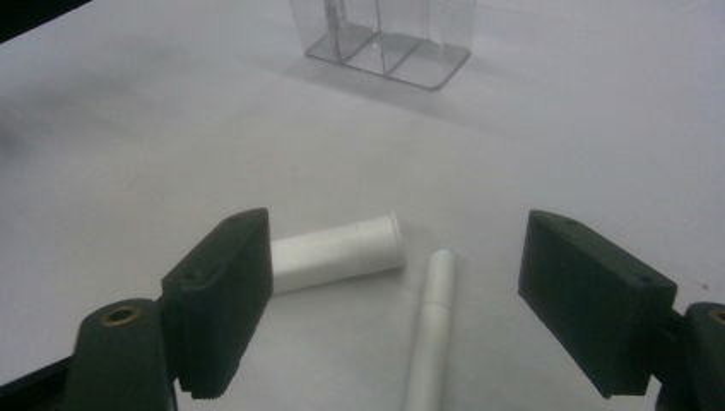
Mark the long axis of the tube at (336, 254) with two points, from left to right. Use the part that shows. (269, 268) and (402, 241)
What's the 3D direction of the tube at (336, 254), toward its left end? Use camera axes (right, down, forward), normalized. x=-0.98, y=0.21, z=0.05
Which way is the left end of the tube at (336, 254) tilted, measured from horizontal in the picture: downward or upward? Down
